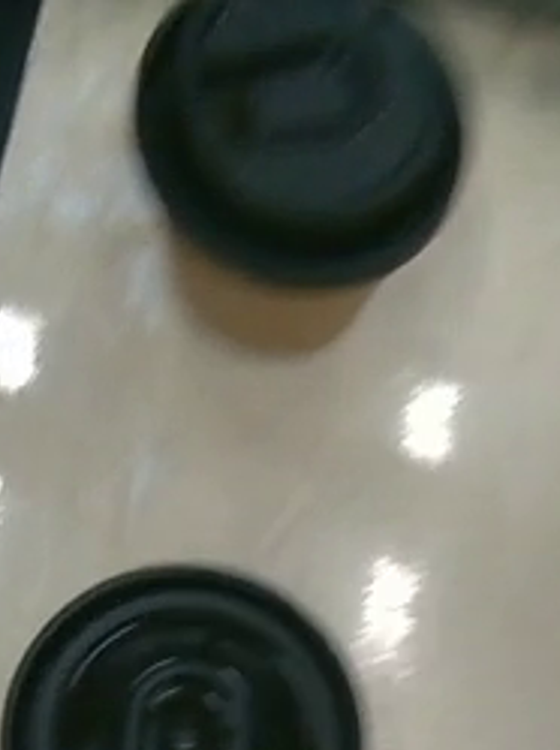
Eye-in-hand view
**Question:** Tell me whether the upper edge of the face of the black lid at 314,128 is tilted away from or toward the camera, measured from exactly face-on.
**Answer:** away

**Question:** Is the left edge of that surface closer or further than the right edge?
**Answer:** closer

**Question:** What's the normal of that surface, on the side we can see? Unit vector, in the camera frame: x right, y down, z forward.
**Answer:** (0.10, -0.40, -0.91)

